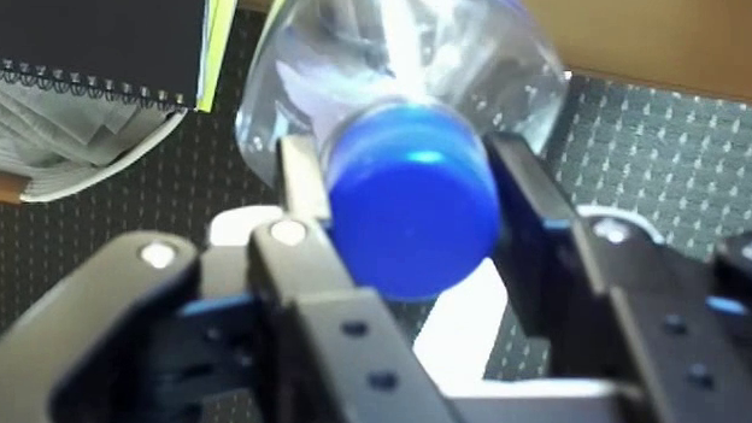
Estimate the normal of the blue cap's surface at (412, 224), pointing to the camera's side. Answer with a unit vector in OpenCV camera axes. (0.04, 0.40, -0.91)
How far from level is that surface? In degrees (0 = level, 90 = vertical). 11°
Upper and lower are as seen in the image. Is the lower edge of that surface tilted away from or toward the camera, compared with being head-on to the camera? Away
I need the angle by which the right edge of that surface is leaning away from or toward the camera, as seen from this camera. Away by 5°
